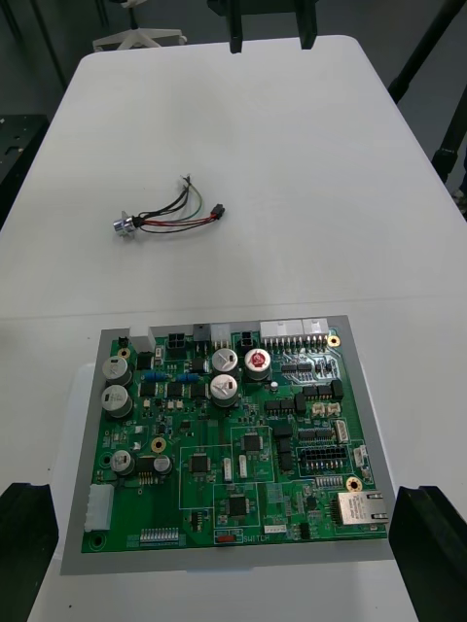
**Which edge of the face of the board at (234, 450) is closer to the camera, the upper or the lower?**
Lower

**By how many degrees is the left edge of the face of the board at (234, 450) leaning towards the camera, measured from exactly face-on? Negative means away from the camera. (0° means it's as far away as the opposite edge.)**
-2

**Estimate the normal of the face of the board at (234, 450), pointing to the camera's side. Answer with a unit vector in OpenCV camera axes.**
[-0.04, -0.56, -0.82]

